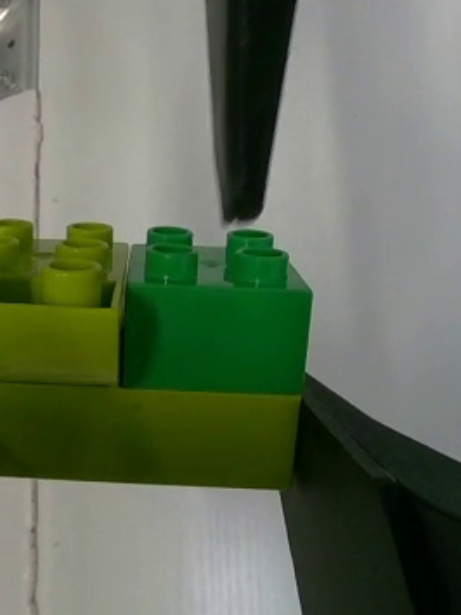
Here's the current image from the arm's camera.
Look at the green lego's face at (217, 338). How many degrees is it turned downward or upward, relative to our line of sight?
Down by 20°.

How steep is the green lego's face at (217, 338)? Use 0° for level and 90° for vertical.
41°.

